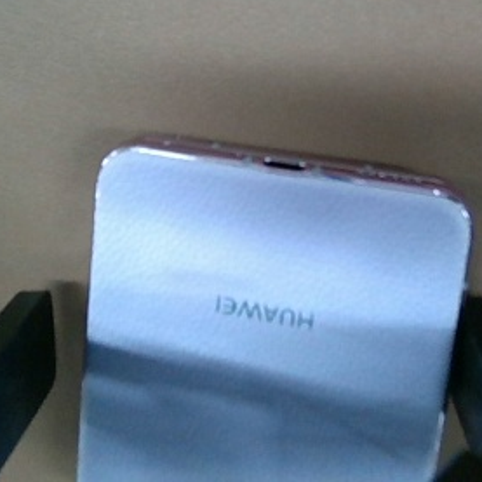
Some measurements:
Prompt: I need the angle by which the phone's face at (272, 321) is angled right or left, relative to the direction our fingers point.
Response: 5 deg left

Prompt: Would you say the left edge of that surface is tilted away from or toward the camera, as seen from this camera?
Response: away from the camera

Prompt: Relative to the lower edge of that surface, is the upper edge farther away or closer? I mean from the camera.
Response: closer

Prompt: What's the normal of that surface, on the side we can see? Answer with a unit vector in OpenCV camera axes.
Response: (-0.17, 0.34, -0.93)

